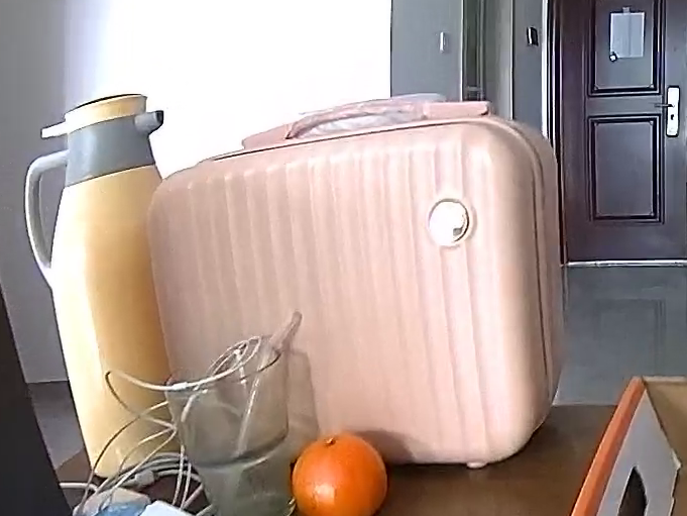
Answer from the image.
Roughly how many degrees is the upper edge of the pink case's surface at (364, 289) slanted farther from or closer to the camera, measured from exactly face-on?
16° closer
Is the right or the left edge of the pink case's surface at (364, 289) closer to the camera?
right
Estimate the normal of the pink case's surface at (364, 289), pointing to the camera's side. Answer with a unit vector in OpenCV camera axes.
[-0.41, 0.21, -0.89]
